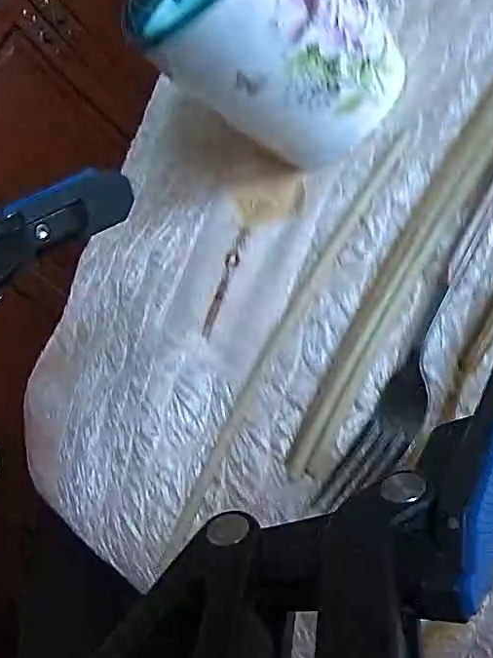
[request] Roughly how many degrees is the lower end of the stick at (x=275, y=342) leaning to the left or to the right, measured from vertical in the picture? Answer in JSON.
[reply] {"direction": "left", "degrees": 30}
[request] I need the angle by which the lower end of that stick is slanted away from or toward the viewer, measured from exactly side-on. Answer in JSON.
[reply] {"direction": "away", "degrees": 4}
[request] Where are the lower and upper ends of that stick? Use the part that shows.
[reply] (x=167, y=563) and (x=411, y=132)
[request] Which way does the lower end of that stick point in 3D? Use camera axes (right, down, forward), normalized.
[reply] x=-0.53, y=0.84, z=0.07
